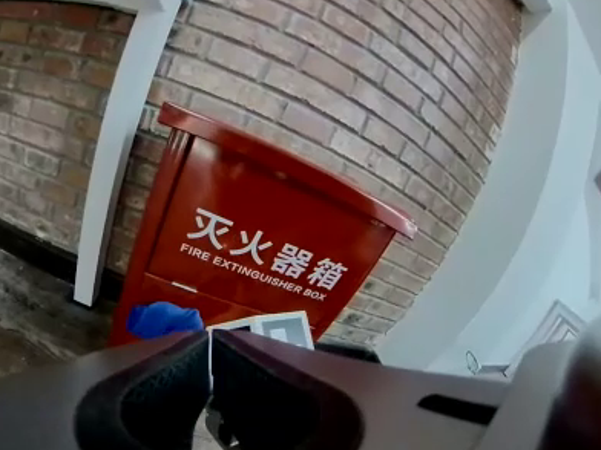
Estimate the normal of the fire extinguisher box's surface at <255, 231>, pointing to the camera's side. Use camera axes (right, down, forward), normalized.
[0.27, 0.38, -0.88]
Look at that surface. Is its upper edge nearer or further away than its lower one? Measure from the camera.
Nearer.
